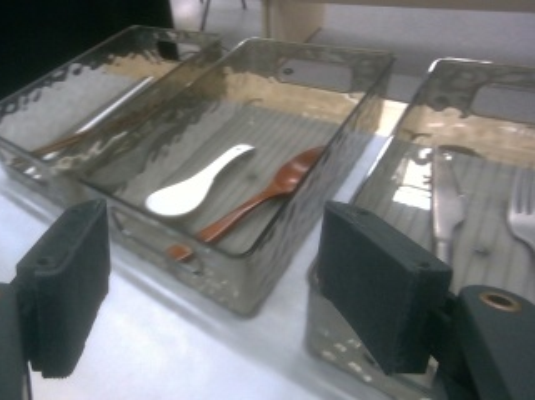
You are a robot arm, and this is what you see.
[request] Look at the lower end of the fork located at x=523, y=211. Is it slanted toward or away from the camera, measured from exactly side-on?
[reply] toward
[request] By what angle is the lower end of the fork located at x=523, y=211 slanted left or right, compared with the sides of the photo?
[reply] 2° right
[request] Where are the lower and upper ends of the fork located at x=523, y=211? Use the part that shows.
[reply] x=524, y=253 and x=521, y=169
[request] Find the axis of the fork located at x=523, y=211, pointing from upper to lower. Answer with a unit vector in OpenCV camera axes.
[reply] [-0.36, 0.67, -0.65]
